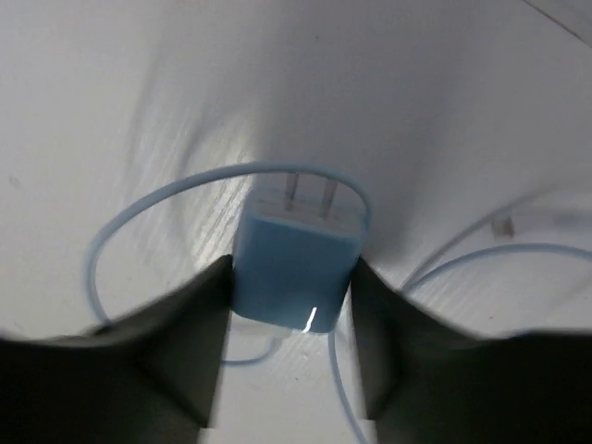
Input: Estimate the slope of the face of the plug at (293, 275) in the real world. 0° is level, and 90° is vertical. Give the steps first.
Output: Normal (right, down, forward): [-0.05, 0.40, -0.92]
Up: [-0.11, 0.44, -0.89]
Result: 5 degrees
